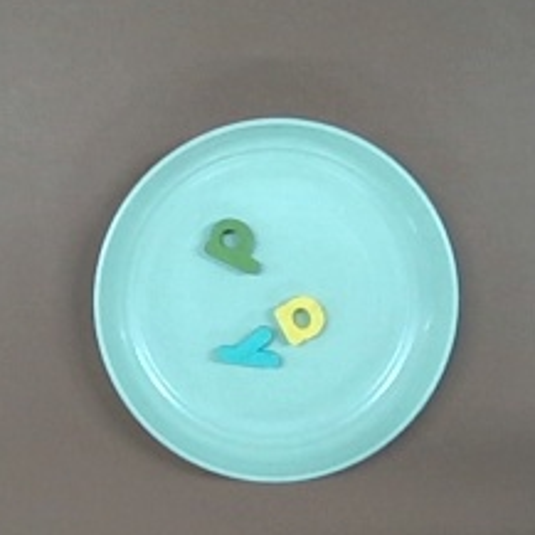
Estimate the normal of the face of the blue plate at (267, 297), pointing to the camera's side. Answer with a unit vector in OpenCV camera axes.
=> [0.07, 0.03, -1.00]
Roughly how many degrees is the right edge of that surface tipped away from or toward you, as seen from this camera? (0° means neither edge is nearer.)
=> 4° away from me
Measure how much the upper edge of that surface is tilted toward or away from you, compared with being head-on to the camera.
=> 4° toward me
